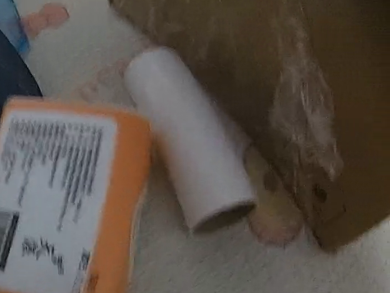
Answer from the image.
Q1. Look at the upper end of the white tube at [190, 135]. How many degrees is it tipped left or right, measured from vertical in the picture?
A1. left by 26 deg

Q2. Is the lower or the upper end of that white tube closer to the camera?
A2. lower

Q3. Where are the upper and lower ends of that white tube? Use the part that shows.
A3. [142, 53] and [227, 224]

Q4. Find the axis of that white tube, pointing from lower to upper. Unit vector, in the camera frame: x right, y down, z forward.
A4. [-0.40, -0.83, 0.39]

